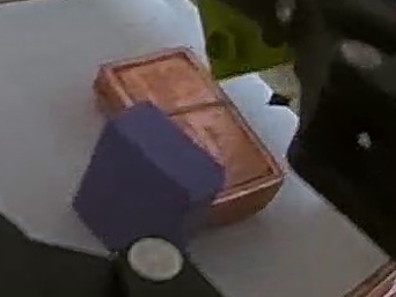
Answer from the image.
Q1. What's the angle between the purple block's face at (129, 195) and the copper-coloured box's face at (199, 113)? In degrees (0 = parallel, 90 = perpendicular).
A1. 88°

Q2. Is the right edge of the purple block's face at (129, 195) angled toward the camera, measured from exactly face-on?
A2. yes

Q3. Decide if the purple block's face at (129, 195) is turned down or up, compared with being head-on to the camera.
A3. down

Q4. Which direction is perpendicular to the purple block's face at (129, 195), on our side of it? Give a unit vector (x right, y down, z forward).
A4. [-0.58, 0.36, -0.73]

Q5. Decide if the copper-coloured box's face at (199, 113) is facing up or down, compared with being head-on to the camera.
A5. up

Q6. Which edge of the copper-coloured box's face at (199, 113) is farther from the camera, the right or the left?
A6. right

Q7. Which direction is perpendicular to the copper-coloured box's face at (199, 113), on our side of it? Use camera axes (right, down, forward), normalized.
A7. [0.32, -0.69, -0.65]

